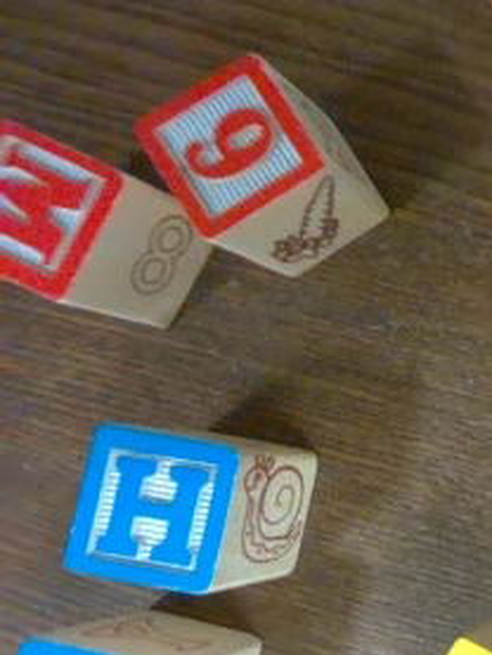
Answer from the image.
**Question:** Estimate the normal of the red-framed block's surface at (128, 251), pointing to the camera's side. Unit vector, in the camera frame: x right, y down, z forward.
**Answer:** (0.74, 0.41, -0.54)

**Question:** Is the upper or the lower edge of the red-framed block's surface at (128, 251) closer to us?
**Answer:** The upper edge.

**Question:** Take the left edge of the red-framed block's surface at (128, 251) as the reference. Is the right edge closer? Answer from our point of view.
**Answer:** No.

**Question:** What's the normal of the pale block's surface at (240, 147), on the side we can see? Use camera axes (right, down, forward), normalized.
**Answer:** (-0.52, -0.18, -0.83)

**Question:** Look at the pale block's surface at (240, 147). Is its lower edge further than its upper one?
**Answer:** No.

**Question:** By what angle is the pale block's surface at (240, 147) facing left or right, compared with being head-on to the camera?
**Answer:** Left by 32 deg.

